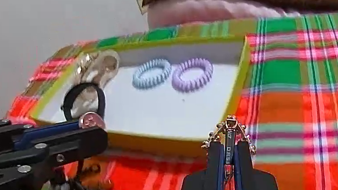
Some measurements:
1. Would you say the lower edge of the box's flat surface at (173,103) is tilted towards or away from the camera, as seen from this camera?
Towards the camera
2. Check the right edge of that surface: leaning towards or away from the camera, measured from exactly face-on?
Towards the camera
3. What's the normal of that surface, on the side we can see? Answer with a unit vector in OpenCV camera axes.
(-0.36, -0.70, -0.61)
